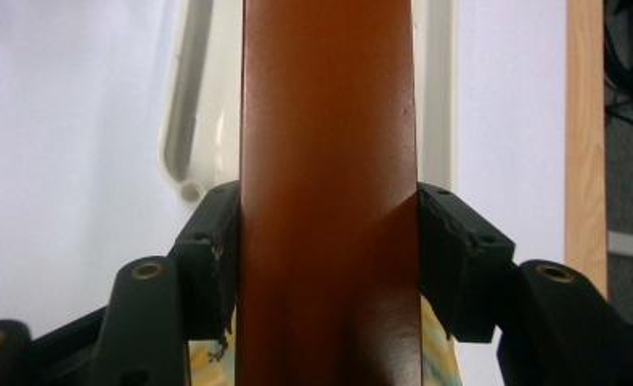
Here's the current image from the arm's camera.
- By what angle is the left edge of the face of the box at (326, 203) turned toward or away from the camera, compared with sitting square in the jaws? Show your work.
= Normal (right, down, forward): (0.11, -0.09, -0.99)
Line between the fingertips: (1.00, 0.01, 0.08)
Result: 2° toward
